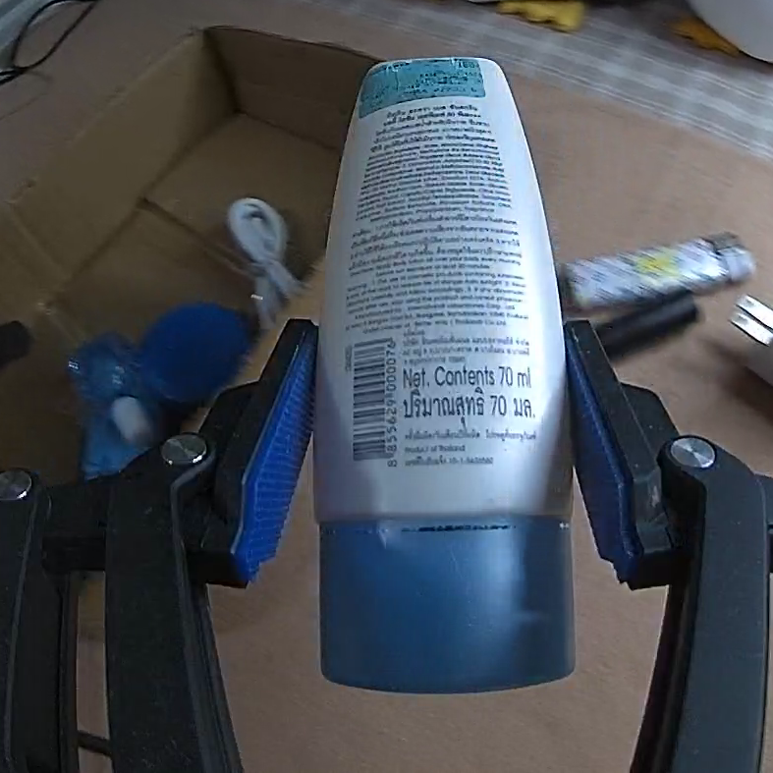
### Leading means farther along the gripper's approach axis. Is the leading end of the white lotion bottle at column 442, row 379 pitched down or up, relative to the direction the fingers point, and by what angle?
41 degrees up

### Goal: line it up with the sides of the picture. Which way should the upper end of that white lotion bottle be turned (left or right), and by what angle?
turn it 1 degree right

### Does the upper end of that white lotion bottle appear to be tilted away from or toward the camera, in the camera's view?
away from the camera

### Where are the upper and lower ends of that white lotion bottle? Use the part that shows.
column 438, row 58 and column 445, row 692

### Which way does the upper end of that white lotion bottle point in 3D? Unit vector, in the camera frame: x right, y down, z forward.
x=0.03, y=-0.97, z=0.25

